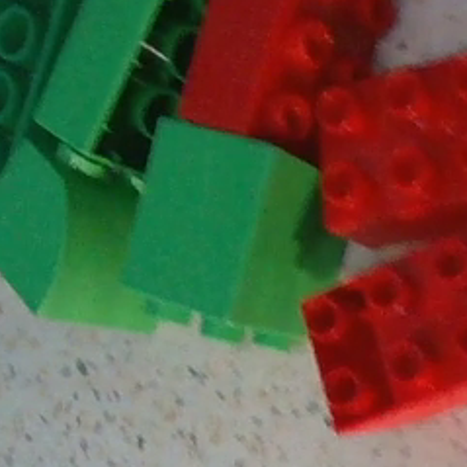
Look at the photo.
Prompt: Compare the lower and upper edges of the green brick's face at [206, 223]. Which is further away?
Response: The upper edge

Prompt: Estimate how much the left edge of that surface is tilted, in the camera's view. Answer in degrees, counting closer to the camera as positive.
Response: -42

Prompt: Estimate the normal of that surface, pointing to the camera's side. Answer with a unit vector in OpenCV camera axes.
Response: [-0.64, -0.19, -0.74]

